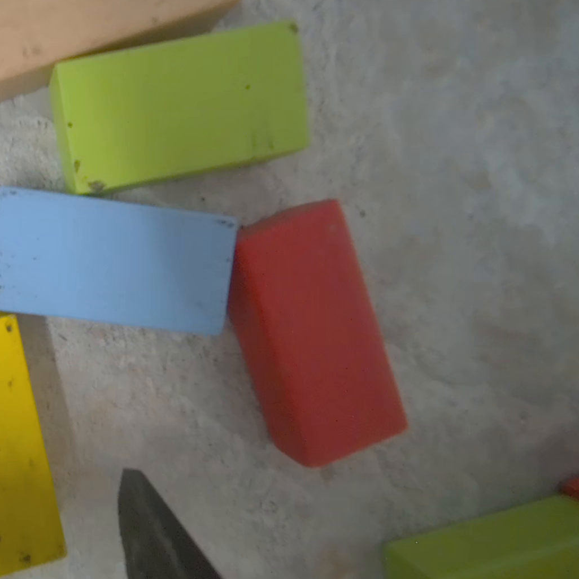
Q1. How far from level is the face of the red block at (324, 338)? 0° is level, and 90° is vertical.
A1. 1°.

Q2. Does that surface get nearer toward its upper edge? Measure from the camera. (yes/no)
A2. Yes.

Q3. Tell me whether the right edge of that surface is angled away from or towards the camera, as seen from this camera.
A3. Away.

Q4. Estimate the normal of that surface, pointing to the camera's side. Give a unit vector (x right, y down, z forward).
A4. (0.62, 0.08, -0.78)

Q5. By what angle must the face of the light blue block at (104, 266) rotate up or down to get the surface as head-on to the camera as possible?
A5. Turn it up by 2°.

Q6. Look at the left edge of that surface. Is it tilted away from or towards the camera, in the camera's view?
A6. Towards.

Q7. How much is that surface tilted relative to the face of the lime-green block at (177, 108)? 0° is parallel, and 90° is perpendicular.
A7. 1°.

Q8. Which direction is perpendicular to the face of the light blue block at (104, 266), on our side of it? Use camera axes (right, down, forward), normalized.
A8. (0.61, 0.08, -0.79)

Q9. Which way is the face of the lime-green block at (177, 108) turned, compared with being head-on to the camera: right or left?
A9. Right.

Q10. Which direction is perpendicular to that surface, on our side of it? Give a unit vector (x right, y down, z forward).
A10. (0.62, 0.09, -0.78)

